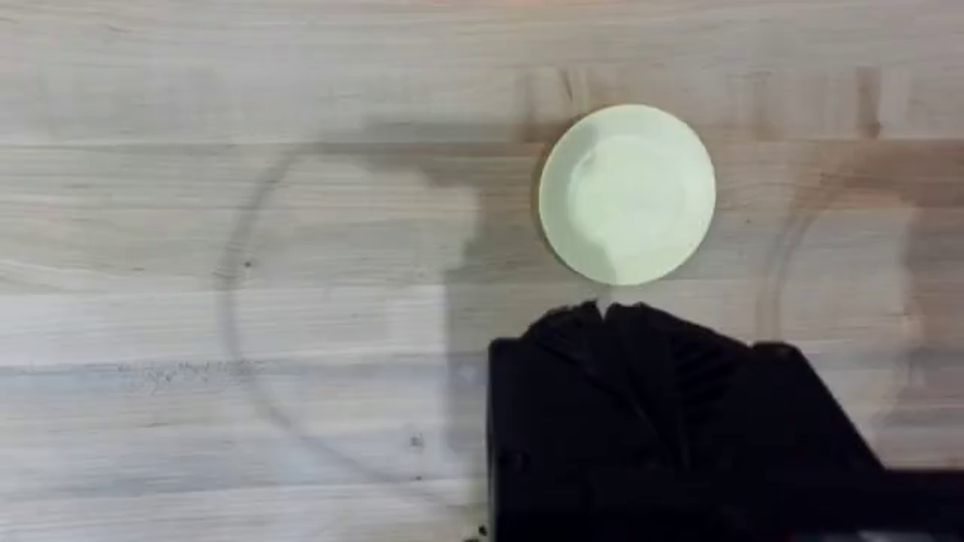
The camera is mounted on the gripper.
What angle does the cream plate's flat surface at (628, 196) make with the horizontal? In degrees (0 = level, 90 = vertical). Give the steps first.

Normal (right, down, forward): [0.04, 0.18, -0.98]
Up: [0.07, 0.15, -0.99]
Result: 3 degrees

